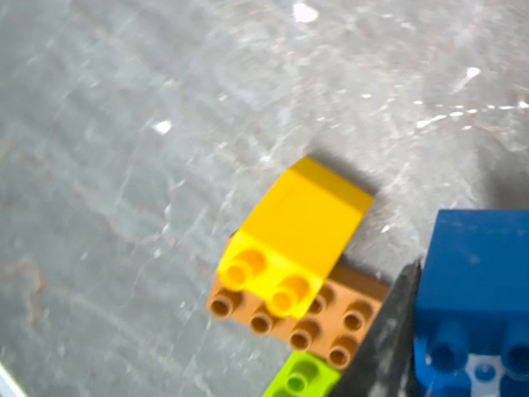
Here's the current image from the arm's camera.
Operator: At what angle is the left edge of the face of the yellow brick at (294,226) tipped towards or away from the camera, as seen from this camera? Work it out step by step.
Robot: Normal (right, down, forward): (-0.20, -0.17, -0.96)
Result: Away from the camera by 8°
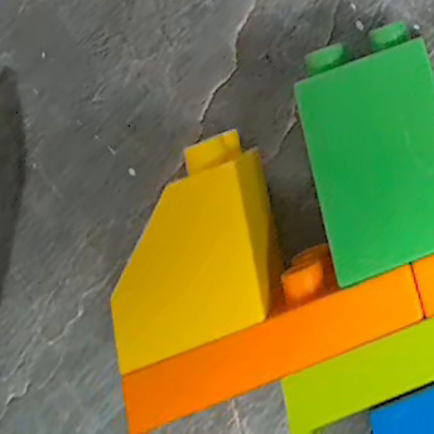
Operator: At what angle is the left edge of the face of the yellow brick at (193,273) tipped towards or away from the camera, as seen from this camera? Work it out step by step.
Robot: Normal (right, down, forward): (-0.22, 0.07, -0.97)
Result: Away from the camera by 14°
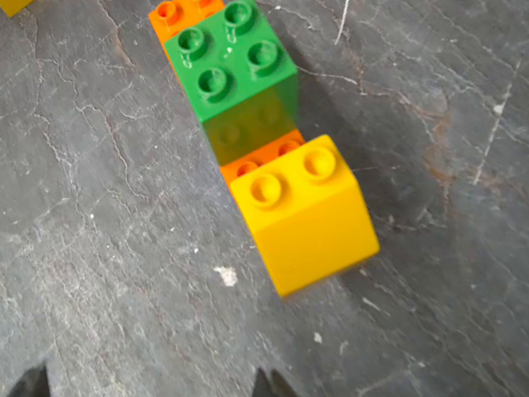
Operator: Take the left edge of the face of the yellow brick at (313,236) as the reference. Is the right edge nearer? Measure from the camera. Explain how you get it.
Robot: Normal (right, down, forward): (0.25, 0.41, -0.87)
Result: Nope
